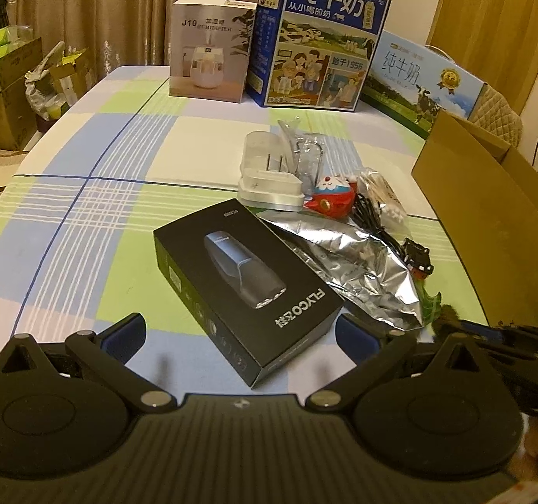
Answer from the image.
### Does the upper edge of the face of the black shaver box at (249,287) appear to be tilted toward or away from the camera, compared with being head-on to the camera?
Away from the camera.

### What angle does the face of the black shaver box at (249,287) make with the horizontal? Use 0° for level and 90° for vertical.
2°.

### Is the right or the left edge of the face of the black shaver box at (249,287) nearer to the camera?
The left edge.

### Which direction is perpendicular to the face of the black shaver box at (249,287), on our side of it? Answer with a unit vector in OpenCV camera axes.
x=0.20, y=-0.64, z=-0.74

